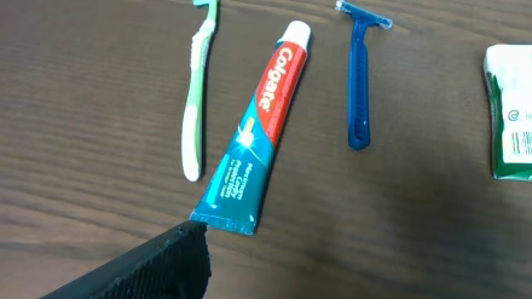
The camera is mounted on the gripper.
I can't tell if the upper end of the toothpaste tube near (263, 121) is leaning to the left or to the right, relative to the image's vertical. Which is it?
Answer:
right
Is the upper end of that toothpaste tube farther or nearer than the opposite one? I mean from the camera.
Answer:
farther
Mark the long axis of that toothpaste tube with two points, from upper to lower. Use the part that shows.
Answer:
(303, 22) and (219, 228)
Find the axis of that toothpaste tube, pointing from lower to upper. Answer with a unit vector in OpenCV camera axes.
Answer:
[0.31, -0.88, 0.35]
